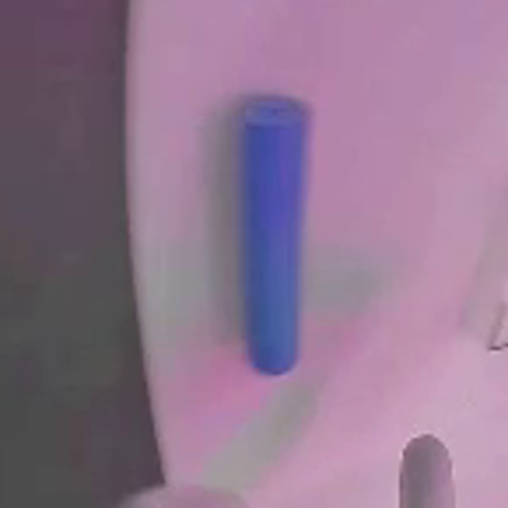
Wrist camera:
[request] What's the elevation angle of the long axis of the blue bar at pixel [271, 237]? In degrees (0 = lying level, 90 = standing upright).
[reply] 1 deg
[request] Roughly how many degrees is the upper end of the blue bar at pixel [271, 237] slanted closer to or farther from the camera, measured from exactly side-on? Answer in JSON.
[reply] {"direction": "closer", "degrees": 30}
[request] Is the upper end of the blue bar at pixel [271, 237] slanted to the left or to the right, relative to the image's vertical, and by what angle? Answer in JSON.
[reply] {"direction": "none", "degrees": 0}
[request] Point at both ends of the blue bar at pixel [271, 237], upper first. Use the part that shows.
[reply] [275, 96] and [276, 374]
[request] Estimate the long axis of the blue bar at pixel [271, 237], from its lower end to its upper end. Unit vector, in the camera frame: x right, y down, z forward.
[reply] [-0.06, -0.87, -0.50]
